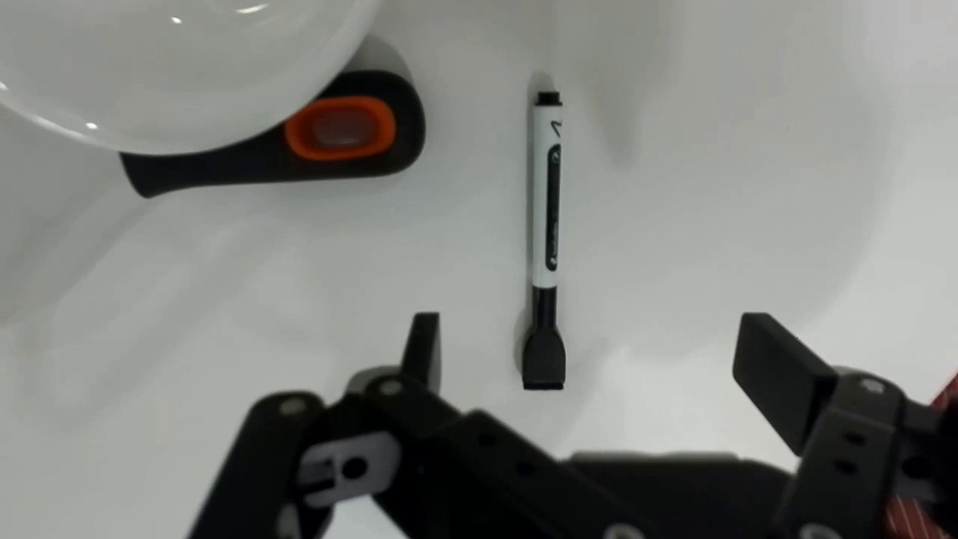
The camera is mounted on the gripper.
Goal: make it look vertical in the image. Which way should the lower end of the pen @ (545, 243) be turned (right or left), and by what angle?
0 degrees.

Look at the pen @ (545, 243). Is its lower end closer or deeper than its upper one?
Deeper.

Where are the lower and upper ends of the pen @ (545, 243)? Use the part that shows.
(545, 389) and (546, 92)

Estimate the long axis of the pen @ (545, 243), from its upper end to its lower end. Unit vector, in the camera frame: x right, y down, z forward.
x=0.03, y=0.95, z=0.32

